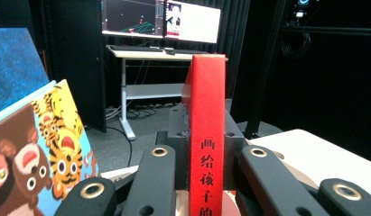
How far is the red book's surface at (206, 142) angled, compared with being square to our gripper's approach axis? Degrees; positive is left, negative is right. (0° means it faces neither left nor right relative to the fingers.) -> -3
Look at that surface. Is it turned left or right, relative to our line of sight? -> Right
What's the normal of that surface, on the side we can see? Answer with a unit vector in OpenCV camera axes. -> [0.09, 0.05, -0.99]
